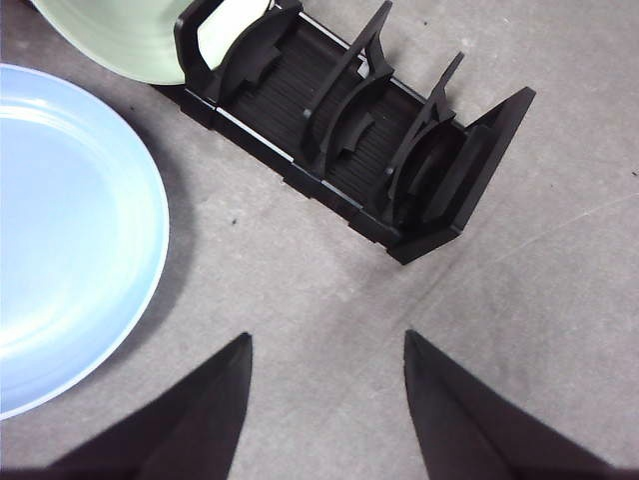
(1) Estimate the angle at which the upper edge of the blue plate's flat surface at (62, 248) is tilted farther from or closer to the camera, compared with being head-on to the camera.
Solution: 13° farther.
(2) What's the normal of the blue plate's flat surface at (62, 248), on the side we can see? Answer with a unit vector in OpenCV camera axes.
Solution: (0.25, -0.23, -0.94)
